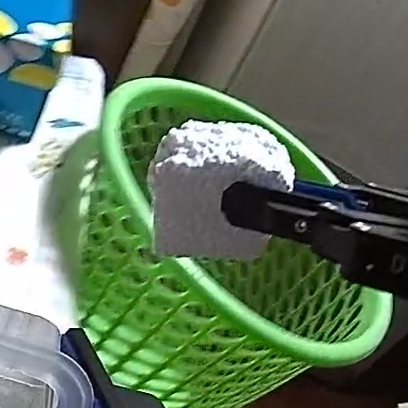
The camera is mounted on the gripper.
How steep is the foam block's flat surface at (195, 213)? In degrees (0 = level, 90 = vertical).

85°

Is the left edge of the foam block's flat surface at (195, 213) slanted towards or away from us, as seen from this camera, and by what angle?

Towards us by 6°

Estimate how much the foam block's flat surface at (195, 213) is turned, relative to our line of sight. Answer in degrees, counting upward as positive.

-47

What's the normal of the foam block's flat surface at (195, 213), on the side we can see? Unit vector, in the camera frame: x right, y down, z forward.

(0.08, 0.72, -0.69)

